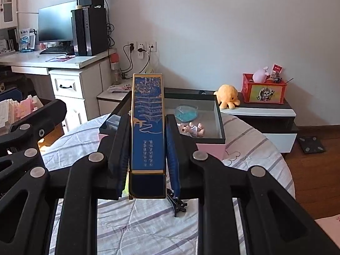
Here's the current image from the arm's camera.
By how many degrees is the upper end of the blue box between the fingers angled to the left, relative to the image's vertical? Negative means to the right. 1
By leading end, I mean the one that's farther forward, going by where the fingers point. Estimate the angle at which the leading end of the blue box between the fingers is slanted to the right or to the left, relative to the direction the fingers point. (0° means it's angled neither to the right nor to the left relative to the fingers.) 1° to the left.
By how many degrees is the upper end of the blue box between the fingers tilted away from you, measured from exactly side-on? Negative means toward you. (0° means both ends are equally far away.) 26
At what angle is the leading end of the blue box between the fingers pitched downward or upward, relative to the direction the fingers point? 33° upward.
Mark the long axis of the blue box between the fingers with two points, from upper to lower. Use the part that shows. <146, 73> and <148, 199>
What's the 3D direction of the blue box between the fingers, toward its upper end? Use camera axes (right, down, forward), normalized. [-0.08, -0.90, 0.44]
